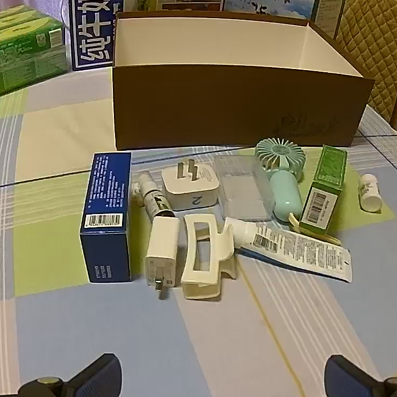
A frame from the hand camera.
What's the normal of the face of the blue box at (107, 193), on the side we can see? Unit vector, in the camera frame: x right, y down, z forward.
(0.05, -0.76, -0.65)
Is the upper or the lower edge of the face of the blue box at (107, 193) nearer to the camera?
Lower.
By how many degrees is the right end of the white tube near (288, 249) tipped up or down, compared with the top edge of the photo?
Down by 16 deg.
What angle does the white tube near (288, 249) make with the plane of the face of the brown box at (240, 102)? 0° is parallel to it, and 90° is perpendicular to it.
17 deg.
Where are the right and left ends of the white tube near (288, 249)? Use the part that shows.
(354, 267) and (222, 230)
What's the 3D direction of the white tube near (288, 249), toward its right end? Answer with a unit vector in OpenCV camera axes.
(0.96, 0.26, 0.06)
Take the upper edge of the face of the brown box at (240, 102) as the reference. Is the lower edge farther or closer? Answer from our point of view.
Farther.
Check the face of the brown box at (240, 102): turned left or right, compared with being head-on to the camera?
Right.
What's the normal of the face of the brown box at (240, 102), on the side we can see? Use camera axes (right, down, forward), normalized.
(0.16, 0.69, -0.71)
